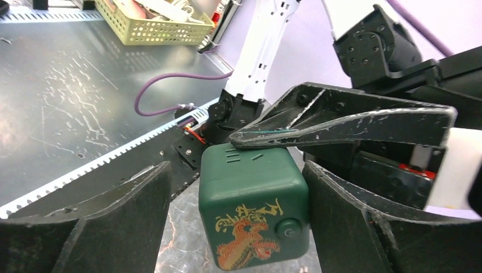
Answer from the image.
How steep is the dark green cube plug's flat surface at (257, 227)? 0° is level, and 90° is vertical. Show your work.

Normal (right, down, forward): (0.08, 0.38, -0.92)
Up: (0.51, -0.59, -0.62)
Result: 67 deg.

